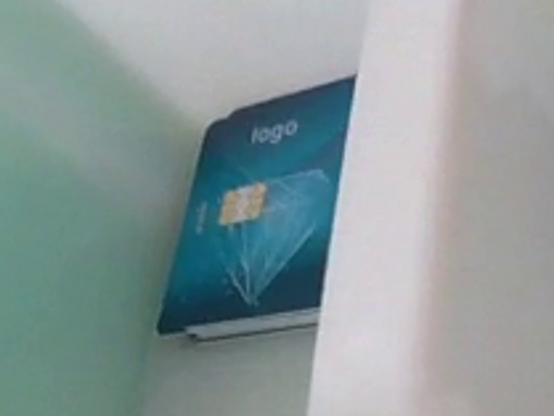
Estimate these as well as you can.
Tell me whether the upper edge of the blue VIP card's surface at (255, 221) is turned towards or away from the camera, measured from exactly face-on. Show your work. Normal (right, down, forward): (-0.57, -0.46, -0.68)
Result: Away from the camera.
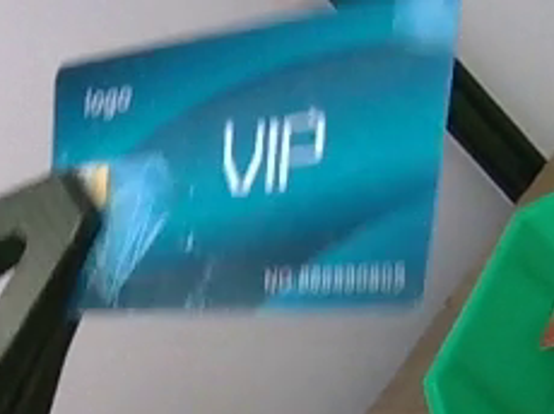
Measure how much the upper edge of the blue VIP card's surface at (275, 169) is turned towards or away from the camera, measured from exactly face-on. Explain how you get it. Normal (right, down, forward): (-0.40, -0.14, -0.90)
Result: Away from the camera by 11°.
